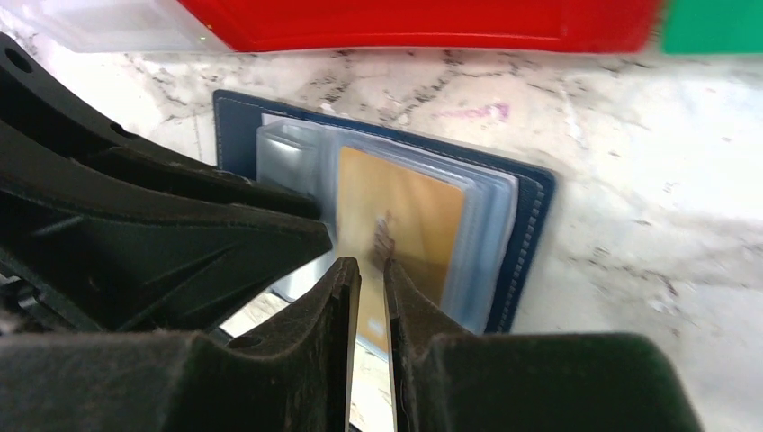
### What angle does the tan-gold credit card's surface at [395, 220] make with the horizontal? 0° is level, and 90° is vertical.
6°

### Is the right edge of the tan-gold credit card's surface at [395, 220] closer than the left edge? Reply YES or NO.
YES

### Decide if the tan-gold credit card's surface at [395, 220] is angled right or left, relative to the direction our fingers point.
left

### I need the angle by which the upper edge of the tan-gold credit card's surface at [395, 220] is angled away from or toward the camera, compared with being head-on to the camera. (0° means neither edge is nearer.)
toward by 17°

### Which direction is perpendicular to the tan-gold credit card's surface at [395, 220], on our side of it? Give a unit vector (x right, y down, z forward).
(-0.55, 0.24, -0.80)

